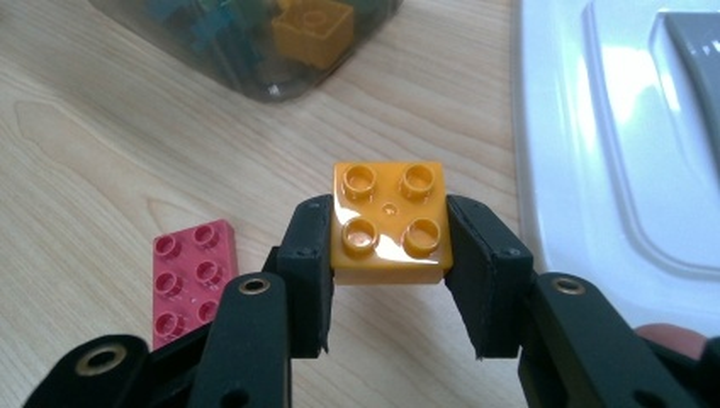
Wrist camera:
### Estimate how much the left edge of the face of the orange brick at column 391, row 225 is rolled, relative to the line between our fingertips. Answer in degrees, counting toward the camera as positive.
-1

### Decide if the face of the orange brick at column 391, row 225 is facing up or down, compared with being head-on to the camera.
Up.

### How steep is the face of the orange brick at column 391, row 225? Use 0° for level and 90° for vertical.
4°.

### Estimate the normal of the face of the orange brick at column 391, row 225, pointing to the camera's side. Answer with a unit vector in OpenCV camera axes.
[-0.01, -0.47, -0.88]

